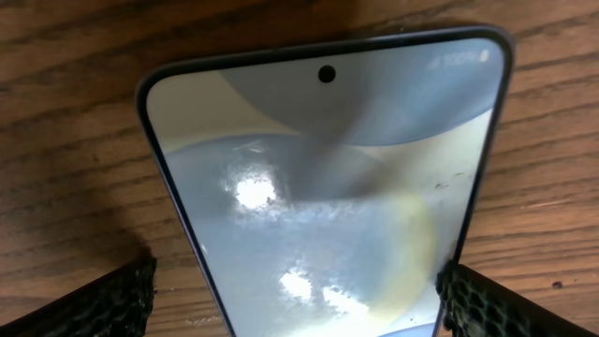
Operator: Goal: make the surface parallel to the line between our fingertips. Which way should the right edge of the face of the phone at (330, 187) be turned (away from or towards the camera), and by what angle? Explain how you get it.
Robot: Normal (right, down, forward): (0.02, 0.49, -0.87)
Line between the fingertips: (1.00, 0.01, 0.00)
Result: Turn it 2 degrees towards the camera.
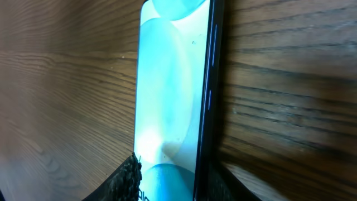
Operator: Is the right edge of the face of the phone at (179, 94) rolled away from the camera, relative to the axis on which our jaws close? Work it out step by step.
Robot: Normal (right, down, forward): (-0.58, 0.01, -0.81)
Line between the fingertips: (1.00, 0.01, 0.00)
Result: No.
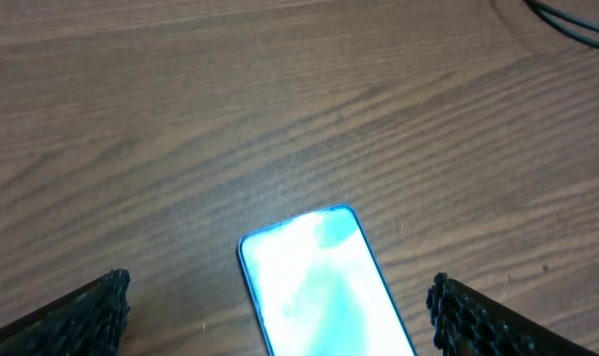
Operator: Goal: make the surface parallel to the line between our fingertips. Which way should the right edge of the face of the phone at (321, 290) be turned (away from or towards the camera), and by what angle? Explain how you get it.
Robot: Normal (right, down, forward): (0.17, -0.37, -0.91)
Line between the fingertips: (1.00, 0.01, 0.05)
Result: Turn it 7 degrees towards the camera.
